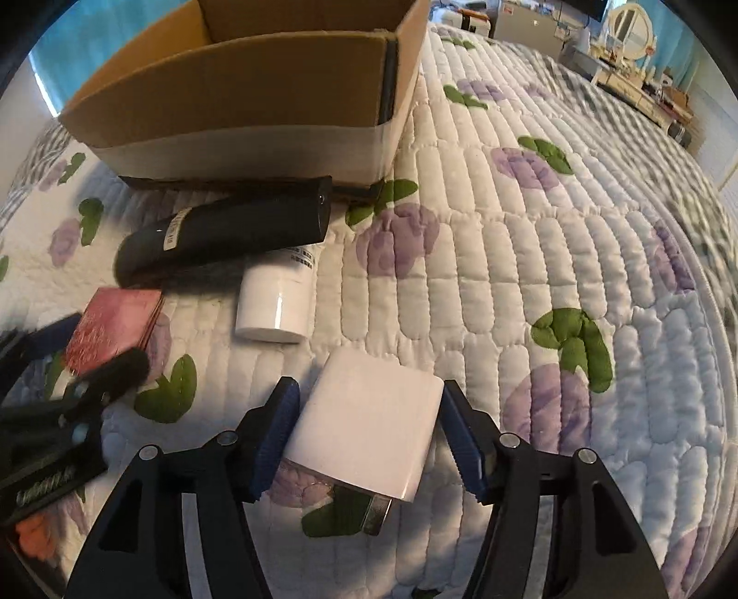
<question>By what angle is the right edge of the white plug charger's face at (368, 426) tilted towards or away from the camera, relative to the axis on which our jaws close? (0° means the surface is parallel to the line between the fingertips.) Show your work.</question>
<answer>Normal (right, down, forward): [0.04, -0.61, -0.79]
Line between the fingertips: [1.00, 0.00, 0.00]
Result: away by 2°</answer>
